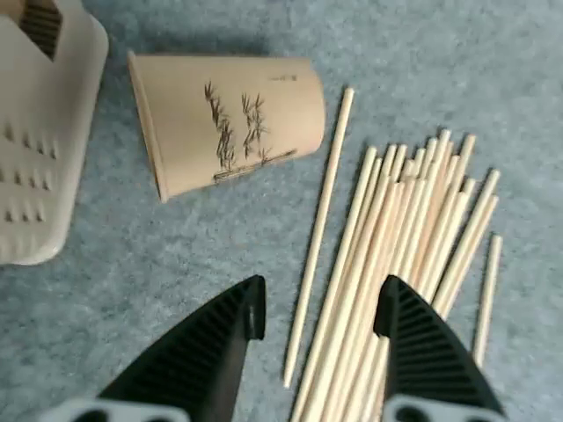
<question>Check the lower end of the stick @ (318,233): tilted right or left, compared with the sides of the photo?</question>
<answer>left</answer>
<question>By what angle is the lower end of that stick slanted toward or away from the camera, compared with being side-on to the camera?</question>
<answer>3 deg toward</answer>
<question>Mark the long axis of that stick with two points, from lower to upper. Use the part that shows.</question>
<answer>(285,383) and (349,88)</answer>
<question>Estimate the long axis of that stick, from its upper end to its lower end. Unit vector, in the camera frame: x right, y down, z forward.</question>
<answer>x=-0.22, y=0.97, z=-0.08</answer>
